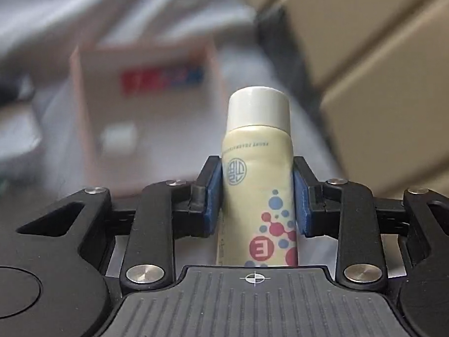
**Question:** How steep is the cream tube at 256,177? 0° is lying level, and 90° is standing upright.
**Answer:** 1°

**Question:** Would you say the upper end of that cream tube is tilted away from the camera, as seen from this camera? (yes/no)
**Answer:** yes

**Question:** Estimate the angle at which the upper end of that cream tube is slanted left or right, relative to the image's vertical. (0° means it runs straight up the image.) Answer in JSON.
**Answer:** {"direction": "none", "degrees": 0}

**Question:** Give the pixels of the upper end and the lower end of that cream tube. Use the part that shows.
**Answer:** 257,86 and 255,266

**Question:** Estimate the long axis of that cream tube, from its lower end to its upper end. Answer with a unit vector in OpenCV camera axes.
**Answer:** [0.05, -0.93, 0.37]

